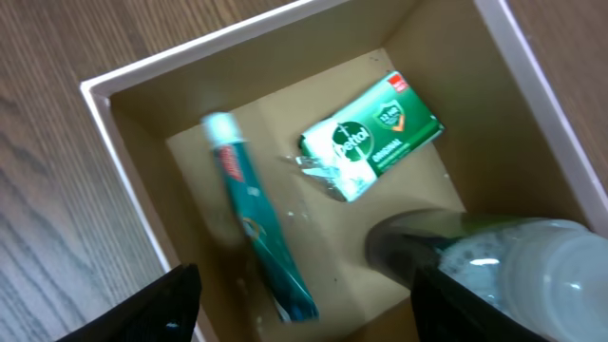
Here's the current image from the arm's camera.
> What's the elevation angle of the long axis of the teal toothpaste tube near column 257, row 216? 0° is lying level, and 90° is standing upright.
4°
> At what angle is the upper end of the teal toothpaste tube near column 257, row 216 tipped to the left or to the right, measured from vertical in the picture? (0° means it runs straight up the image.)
23° left
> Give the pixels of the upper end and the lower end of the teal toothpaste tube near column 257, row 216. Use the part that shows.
column 214, row 113 and column 303, row 324
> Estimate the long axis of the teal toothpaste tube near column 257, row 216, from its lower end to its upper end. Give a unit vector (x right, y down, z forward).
(-0.38, -0.92, -0.03)
